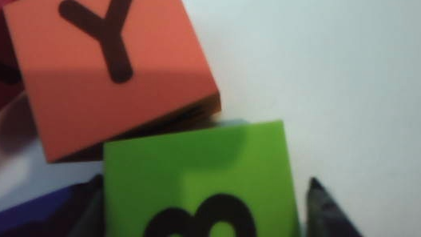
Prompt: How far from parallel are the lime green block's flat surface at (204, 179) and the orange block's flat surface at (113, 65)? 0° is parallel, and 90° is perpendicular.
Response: 3°

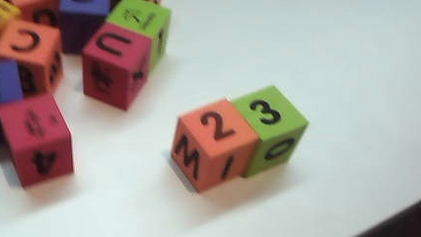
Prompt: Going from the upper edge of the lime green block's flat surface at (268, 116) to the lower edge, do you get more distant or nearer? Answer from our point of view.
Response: nearer

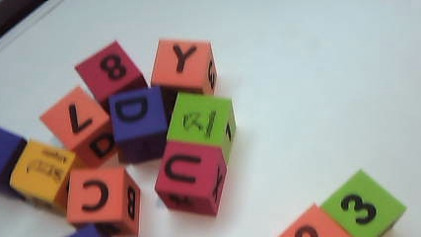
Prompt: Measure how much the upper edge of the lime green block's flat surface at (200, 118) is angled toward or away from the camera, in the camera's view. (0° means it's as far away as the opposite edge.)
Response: 32° away

